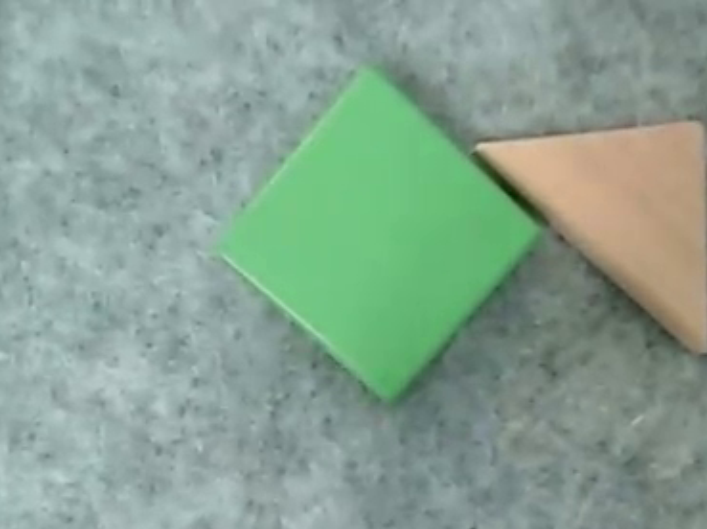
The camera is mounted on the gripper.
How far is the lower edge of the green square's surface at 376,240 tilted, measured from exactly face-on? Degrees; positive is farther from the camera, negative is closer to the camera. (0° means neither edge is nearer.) -4
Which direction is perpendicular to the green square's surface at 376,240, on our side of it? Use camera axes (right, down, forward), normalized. x=0.00, y=-0.05, z=-1.00
